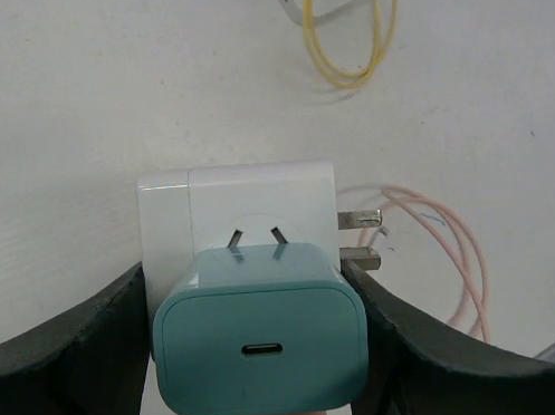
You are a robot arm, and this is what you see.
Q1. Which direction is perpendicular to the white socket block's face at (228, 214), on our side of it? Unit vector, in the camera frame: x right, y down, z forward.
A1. [0.09, -0.12, -0.99]

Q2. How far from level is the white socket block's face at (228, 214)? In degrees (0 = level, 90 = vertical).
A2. 11°.

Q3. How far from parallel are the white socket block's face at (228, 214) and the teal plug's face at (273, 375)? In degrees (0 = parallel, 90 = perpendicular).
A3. 14°.

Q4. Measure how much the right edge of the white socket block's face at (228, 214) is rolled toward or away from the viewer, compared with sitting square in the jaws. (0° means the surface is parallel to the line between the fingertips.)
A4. Away by 4°.

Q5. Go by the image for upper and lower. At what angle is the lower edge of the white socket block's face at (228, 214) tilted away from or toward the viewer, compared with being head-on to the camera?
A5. Toward by 6°.

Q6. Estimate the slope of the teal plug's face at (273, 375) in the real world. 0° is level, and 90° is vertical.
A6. 20°.

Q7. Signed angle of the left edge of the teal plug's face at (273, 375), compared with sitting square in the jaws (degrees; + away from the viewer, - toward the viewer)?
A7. -1

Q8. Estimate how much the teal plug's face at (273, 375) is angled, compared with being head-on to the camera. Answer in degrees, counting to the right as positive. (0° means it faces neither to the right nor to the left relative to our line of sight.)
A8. 2

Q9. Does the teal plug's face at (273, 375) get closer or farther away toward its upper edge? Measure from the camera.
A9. Closer.

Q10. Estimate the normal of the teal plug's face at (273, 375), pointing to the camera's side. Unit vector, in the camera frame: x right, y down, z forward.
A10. [0.04, 0.11, -0.99]

